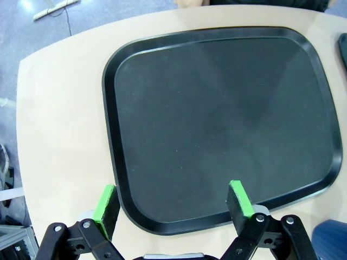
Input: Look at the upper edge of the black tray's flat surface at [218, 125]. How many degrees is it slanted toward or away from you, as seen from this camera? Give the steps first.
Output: Normal (right, down, forward): x=-0.02, y=-0.12, z=-0.99
Result: 8° away
